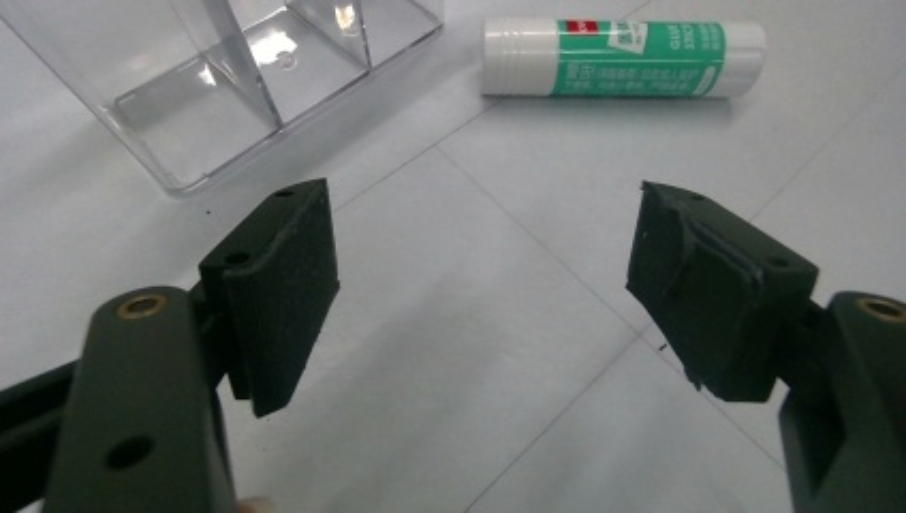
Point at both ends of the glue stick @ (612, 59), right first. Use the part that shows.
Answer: (763, 59) and (483, 60)
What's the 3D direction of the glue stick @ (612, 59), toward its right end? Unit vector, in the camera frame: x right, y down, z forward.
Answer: (1.00, 0.00, -0.02)
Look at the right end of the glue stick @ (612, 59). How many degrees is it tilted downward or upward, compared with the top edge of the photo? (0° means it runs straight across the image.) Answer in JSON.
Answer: {"direction": "none", "degrees": 0}
